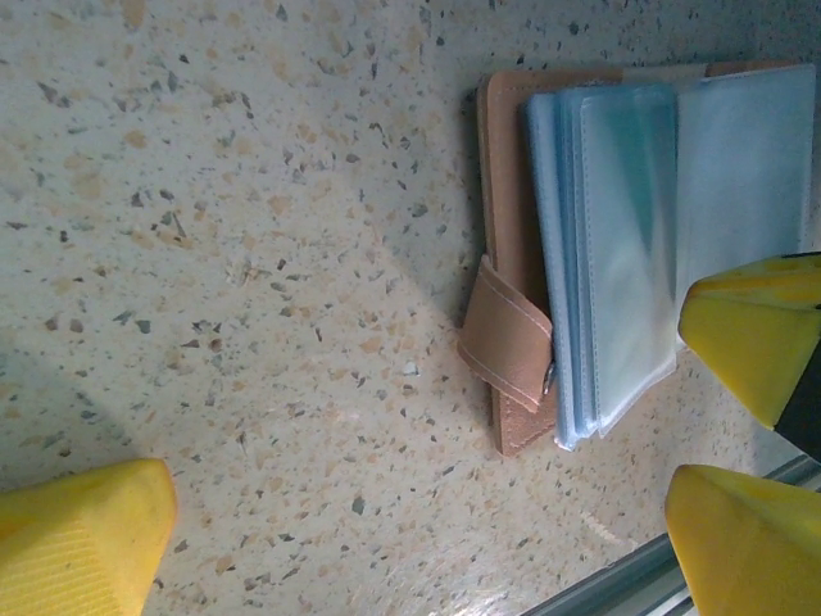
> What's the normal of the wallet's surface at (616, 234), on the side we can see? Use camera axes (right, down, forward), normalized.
[0.61, 0.13, -0.78]
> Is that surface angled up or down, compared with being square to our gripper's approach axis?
up
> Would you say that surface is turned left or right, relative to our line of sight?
right
